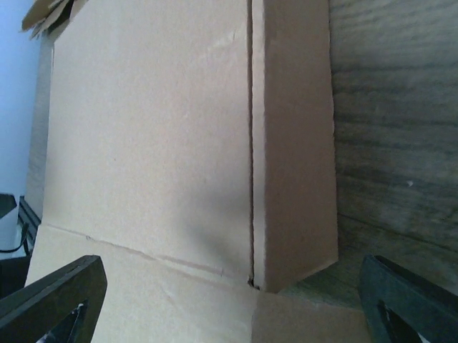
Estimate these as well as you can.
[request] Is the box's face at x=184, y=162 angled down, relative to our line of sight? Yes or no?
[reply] no
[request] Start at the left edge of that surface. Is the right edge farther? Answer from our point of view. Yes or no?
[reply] no
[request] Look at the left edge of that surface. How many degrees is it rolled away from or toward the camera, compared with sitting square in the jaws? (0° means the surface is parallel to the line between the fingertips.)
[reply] away by 42°
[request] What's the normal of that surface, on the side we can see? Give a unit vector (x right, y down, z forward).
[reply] x=-0.68, y=-0.07, z=-0.73
